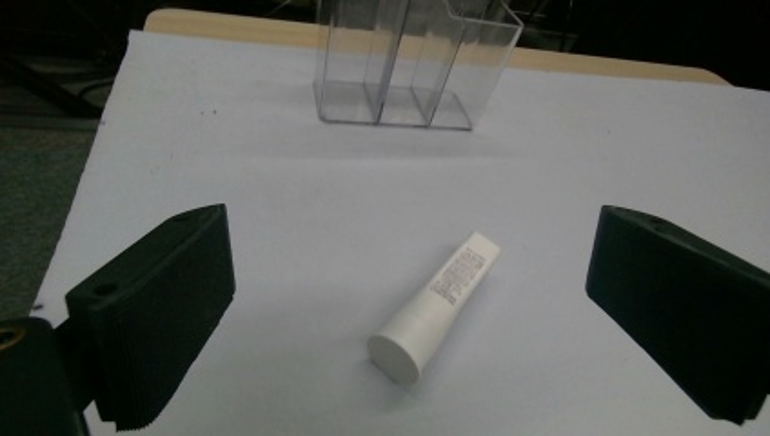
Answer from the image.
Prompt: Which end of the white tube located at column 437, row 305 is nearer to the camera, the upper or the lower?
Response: Lower.

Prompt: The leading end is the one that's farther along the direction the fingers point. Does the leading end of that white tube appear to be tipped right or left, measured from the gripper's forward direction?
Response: Right.

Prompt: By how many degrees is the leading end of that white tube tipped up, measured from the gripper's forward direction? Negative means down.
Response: 17

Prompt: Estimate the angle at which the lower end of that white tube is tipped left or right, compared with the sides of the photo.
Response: 38° left.

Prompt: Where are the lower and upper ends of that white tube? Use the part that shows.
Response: column 384, row 372 and column 488, row 239

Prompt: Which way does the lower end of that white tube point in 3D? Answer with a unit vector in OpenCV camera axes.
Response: x=-0.57, y=0.47, z=-0.67

